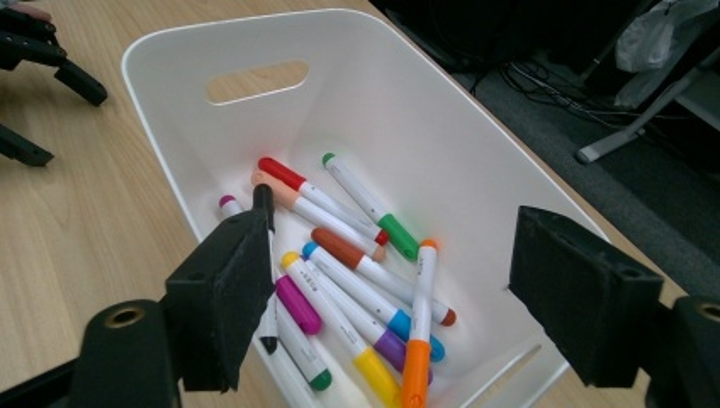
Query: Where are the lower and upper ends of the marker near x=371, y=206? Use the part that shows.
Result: x=418, y=256 and x=324, y=156
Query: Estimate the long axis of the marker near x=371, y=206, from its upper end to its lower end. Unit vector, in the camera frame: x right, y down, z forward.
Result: (0.64, 0.68, -0.36)
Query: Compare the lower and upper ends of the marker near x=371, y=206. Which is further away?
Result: The upper end
